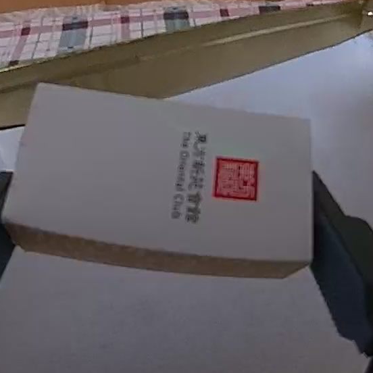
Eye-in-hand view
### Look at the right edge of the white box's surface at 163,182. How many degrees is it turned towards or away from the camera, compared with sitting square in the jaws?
away from the camera by 1 deg

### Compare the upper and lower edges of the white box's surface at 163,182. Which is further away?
the upper edge

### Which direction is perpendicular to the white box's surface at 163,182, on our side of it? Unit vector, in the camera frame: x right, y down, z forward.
(0.10, -0.32, -0.94)

